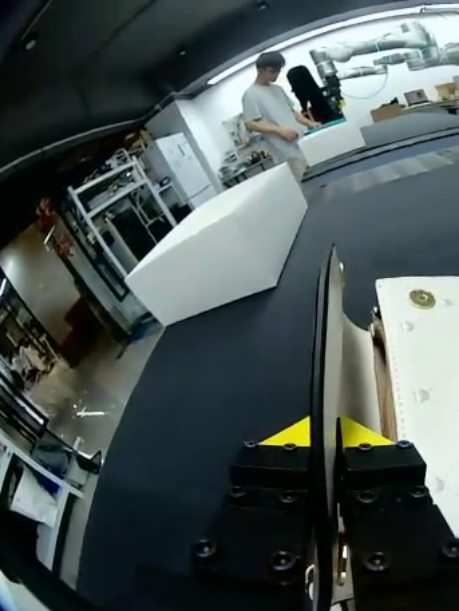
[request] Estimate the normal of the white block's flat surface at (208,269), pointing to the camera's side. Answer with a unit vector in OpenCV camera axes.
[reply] x=-0.34, y=0.61, z=-0.72
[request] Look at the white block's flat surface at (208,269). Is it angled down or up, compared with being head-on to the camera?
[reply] down
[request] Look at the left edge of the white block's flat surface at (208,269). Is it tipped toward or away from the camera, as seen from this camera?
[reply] away
